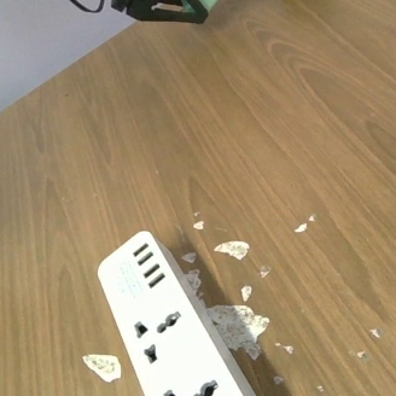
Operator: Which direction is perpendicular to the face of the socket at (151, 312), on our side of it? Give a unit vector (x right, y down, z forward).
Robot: [-0.43, -0.54, -0.72]
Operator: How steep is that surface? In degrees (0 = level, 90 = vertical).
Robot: 0 degrees.
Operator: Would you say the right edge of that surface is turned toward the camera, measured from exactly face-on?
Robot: Yes.
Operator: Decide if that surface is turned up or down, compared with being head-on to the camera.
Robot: Up.
